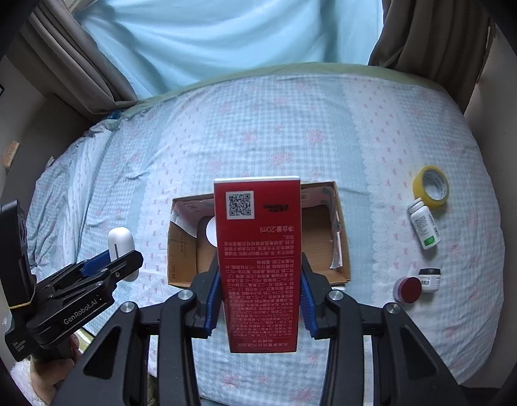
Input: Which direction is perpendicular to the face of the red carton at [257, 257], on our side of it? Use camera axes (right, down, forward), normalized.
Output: (-0.04, 0.10, -0.99)
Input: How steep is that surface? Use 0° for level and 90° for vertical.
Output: 26°
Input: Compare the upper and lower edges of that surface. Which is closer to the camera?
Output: upper
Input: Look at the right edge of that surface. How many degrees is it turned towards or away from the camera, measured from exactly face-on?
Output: 3° towards
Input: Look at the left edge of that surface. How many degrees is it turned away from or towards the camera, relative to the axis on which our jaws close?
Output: 2° away
